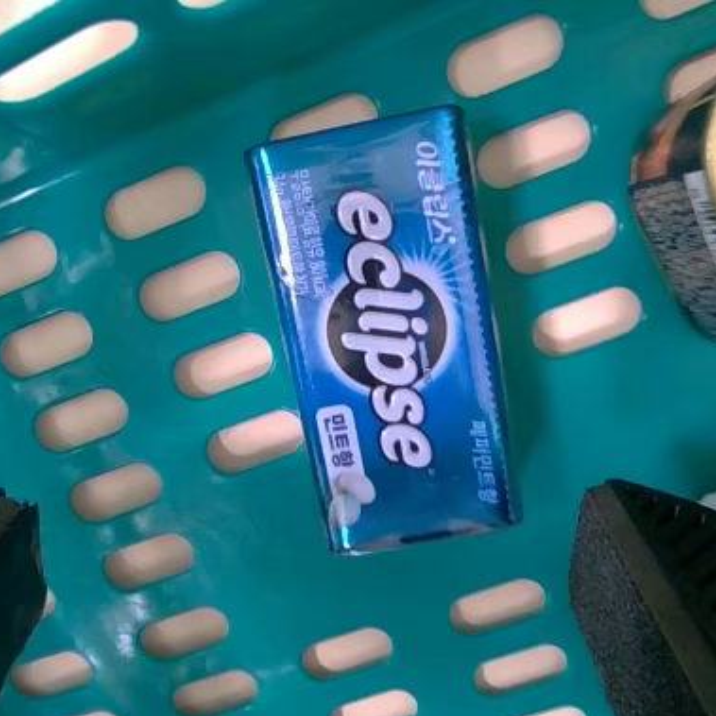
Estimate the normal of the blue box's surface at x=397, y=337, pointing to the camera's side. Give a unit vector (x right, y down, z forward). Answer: (-0.05, 0.13, -0.99)
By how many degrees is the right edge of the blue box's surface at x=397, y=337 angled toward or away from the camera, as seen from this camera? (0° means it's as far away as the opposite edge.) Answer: 0 deg.
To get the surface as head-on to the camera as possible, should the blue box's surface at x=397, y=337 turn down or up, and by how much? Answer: Turn it 6 deg up.
